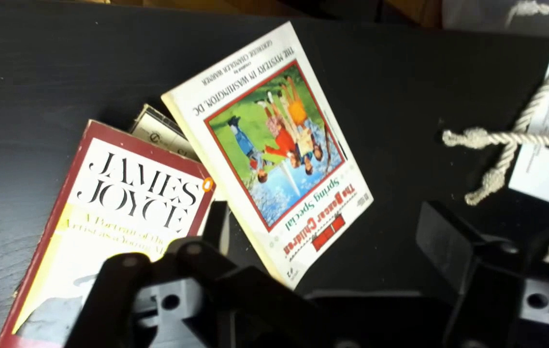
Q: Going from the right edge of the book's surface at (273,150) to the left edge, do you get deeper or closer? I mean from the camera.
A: closer
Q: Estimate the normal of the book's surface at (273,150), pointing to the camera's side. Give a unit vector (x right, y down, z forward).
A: (0.59, 0.03, -0.81)
